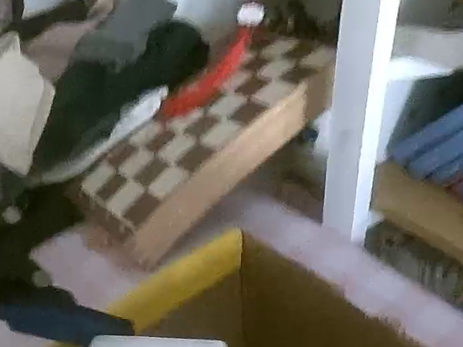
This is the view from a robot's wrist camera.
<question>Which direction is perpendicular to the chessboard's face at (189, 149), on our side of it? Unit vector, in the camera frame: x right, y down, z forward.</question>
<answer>x=-0.39, y=-0.68, z=-0.63</answer>
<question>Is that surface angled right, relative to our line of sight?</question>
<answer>No.</answer>
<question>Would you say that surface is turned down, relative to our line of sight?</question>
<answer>No.</answer>
